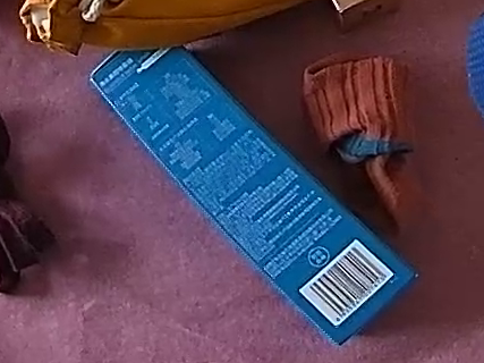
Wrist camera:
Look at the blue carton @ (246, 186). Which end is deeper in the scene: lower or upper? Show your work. Ends: lower (378, 317); upper (121, 45)
Axis, upper to lower (right, down, forward): x=0.65, y=0.73, z=-0.21
Result: The upper end
